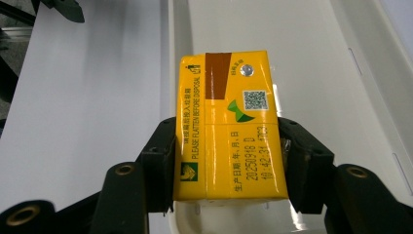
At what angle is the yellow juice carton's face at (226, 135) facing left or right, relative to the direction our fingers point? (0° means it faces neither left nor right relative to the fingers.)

4 degrees left

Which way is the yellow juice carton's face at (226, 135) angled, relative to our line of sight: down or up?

up

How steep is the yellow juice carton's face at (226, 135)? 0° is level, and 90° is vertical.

3 degrees

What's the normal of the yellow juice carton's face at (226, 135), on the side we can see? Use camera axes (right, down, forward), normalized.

x=-0.04, y=-0.35, z=-0.94

